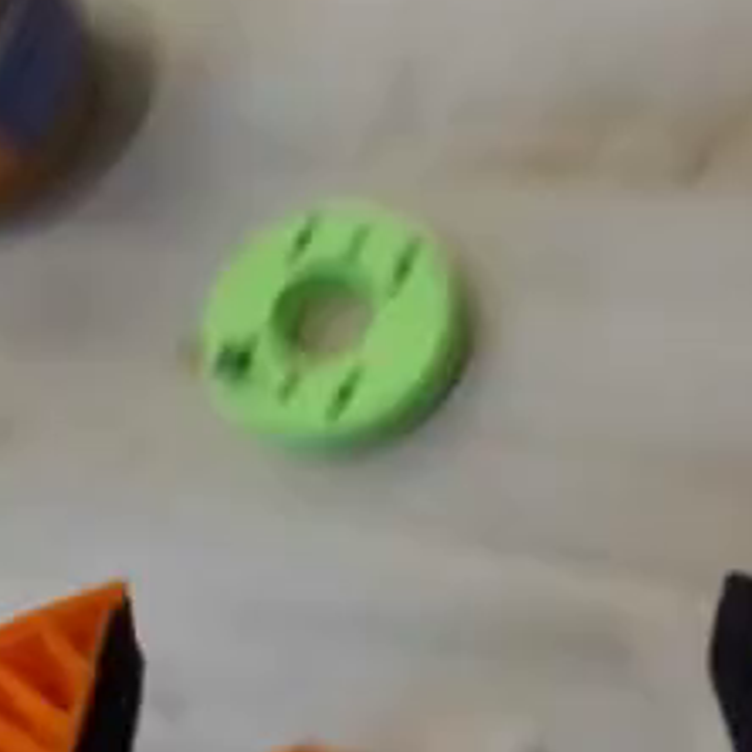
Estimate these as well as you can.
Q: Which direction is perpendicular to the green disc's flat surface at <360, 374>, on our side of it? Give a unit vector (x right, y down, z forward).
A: [-0.30, -0.41, -0.86]
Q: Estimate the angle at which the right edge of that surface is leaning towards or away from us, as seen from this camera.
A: 20 degrees towards
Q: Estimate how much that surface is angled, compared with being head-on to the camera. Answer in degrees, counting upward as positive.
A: 26
